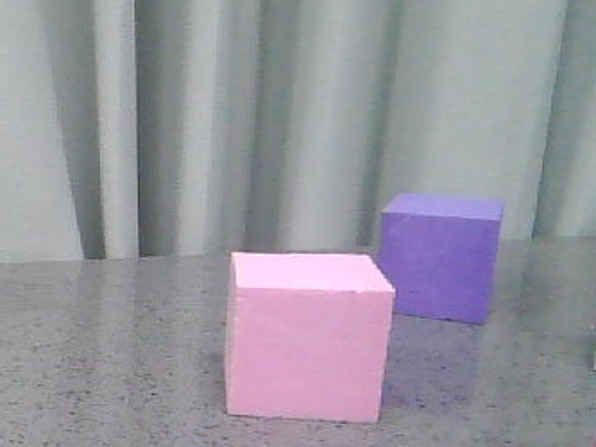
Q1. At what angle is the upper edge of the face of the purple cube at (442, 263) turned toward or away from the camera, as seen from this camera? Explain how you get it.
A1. Normal (right, down, forward): (-0.23, 0.19, -0.96)
Result: 13° toward.

